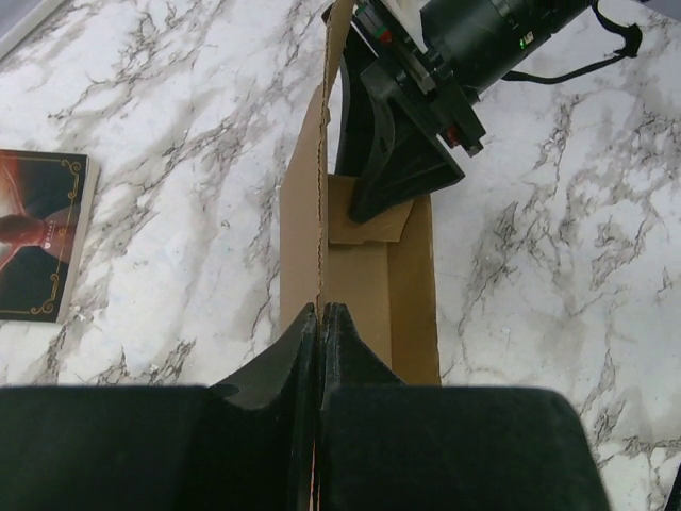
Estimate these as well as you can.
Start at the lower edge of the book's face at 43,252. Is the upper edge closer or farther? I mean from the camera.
farther
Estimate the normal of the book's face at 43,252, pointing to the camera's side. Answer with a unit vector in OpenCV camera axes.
x=0.01, y=-0.24, z=-0.97
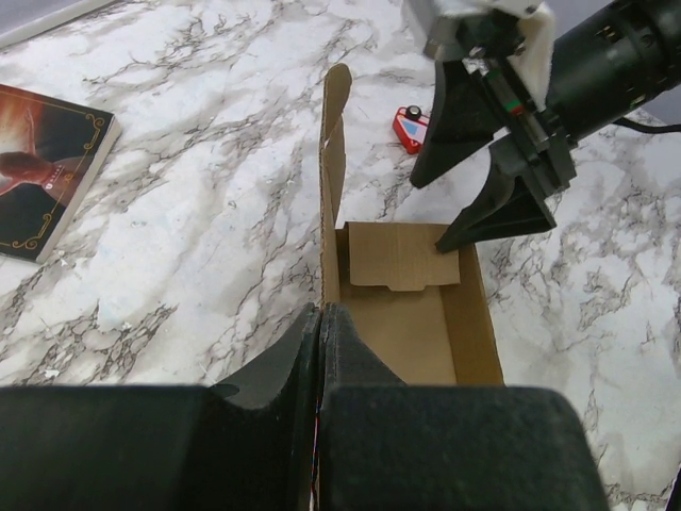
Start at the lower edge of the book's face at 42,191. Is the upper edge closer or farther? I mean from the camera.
farther
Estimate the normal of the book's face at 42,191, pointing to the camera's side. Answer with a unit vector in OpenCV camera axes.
x=0.13, y=-0.40, z=-0.91
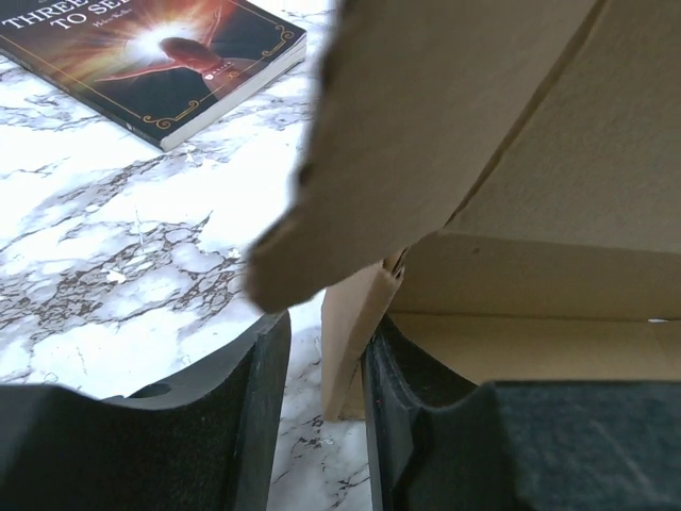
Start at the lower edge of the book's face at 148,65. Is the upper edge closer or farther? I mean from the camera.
farther
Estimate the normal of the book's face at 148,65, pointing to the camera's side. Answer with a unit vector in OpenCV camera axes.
x=0.09, y=-0.54, z=-0.84
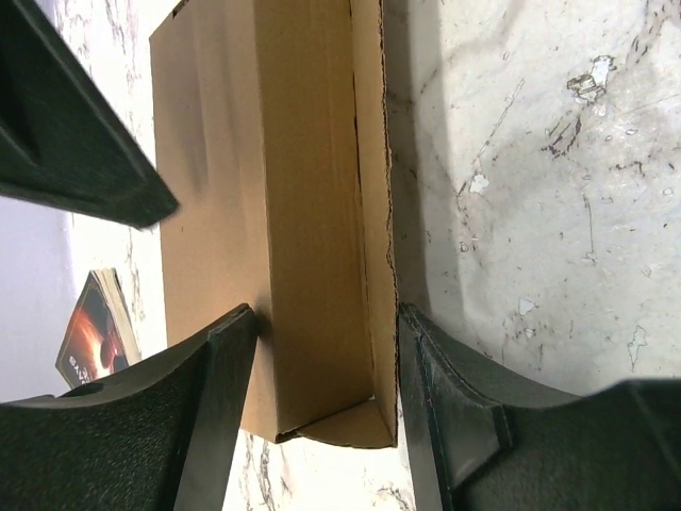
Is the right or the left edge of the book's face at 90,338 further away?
the left edge
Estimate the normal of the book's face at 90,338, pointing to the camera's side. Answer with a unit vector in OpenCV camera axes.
x=-0.63, y=0.15, z=-0.76
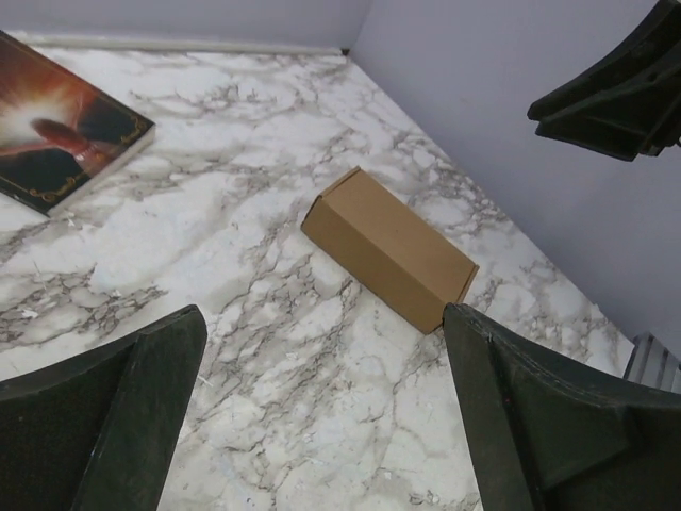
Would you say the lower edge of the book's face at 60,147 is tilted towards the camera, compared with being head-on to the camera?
yes
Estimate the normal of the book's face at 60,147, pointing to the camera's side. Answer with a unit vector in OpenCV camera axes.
x=0.41, y=-0.54, z=-0.73
